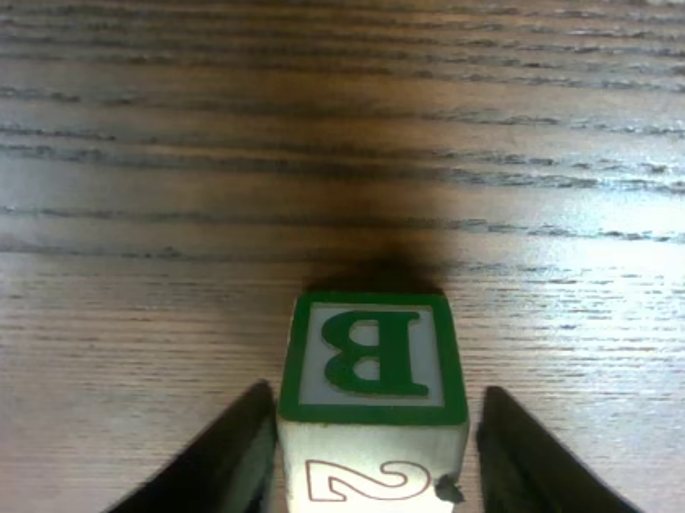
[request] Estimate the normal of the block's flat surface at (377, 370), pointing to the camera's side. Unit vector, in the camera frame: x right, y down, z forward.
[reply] (-0.02, -0.70, -0.72)
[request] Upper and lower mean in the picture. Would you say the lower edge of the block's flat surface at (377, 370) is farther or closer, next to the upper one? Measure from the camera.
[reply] closer
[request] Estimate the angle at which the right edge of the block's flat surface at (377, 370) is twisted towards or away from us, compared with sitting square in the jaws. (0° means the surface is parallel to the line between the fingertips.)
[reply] away from us by 1°
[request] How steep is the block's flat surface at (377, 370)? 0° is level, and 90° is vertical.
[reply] 82°
